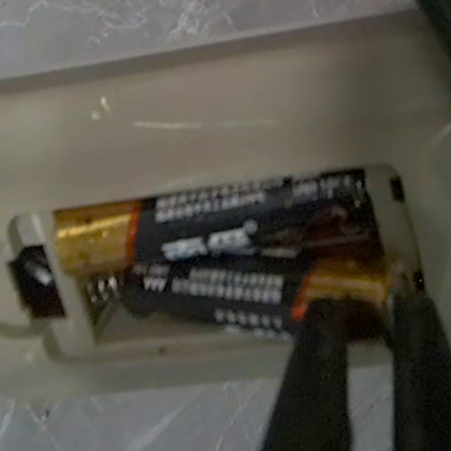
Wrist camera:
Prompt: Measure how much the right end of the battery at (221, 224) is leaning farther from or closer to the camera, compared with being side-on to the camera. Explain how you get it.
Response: Ends: right (375, 205); left (53, 245)
Axis, left to right (right, down, forward): [0.93, -0.07, -0.37]
Result: 23 degrees closer

